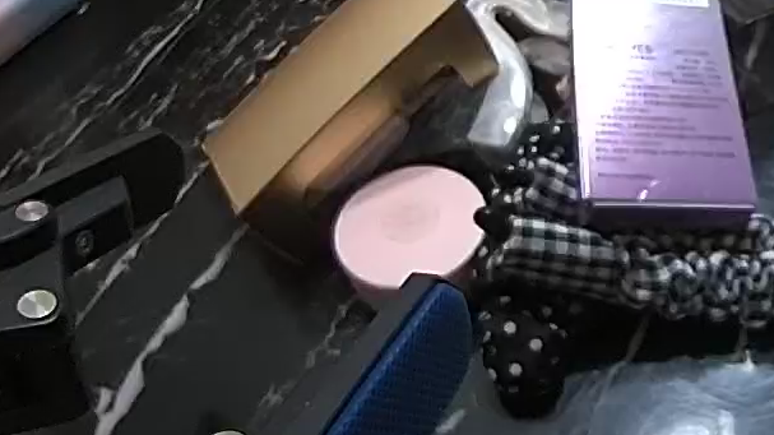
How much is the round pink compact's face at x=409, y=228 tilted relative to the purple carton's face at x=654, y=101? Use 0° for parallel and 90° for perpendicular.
18°

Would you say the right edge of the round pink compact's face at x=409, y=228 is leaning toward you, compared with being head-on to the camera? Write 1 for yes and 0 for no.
1

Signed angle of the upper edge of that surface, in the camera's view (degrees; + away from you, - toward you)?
42

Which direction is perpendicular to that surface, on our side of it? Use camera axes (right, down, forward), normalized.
[-0.28, -0.66, -0.70]

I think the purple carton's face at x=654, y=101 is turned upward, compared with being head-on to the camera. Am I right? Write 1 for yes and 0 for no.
1

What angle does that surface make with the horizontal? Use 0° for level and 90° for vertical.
17°

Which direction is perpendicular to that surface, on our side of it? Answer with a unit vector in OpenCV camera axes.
[-0.09, -0.48, -0.87]

